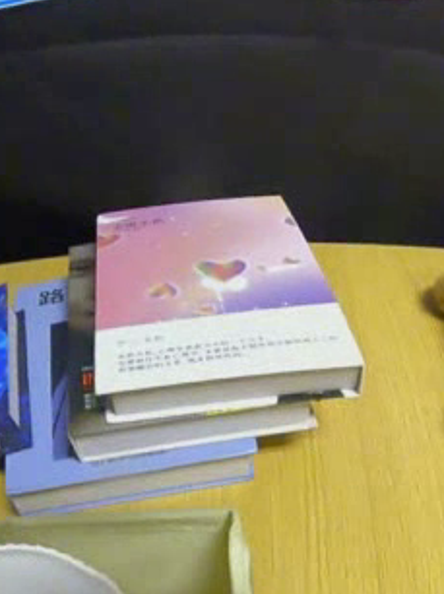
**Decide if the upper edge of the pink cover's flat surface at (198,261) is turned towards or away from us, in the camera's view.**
Away.

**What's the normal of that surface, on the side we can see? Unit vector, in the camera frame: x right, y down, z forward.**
(-0.04, -0.81, -0.59)

